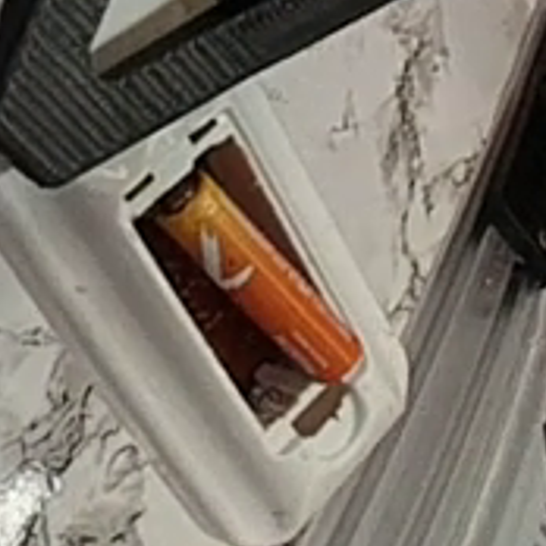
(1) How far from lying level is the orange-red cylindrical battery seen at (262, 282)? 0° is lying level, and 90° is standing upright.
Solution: 9 degrees
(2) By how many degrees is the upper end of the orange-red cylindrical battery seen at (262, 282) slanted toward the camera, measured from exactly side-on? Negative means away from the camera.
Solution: 32
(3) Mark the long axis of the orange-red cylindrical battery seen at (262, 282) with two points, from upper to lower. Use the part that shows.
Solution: (176, 189) and (350, 373)
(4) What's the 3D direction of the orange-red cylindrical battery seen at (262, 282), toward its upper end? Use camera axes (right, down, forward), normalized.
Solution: (-0.58, -0.63, -0.52)
